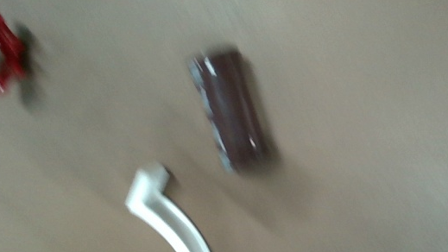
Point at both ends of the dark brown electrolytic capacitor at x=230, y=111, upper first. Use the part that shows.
x=210, y=53 and x=249, y=167
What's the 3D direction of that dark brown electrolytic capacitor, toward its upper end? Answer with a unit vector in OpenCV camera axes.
x=-0.33, y=-0.94, z=0.04
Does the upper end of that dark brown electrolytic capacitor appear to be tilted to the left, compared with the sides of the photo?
Yes.
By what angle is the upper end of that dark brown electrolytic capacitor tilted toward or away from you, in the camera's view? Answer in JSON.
{"direction": "away", "degrees": 5}
